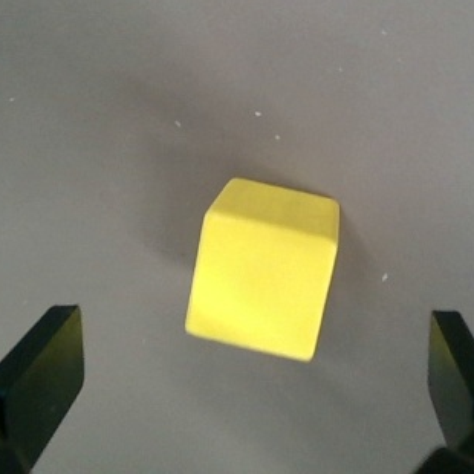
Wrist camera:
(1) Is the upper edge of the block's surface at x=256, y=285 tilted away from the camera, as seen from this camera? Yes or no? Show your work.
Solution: Normal (right, down, forward): x=-0.16, y=0.37, z=-0.91
Result: No.
